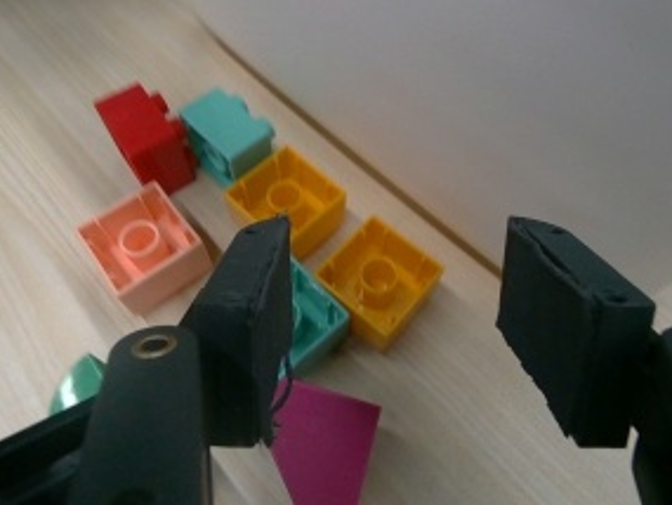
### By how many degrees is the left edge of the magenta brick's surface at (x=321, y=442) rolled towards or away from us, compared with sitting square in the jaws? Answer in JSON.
{"direction": "towards", "degrees": 2}

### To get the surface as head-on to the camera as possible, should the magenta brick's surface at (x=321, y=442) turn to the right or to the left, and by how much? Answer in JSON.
{"turn": "none", "degrees": 0}

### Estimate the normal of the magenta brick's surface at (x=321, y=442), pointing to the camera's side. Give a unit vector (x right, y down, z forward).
(0.02, -0.44, -0.90)

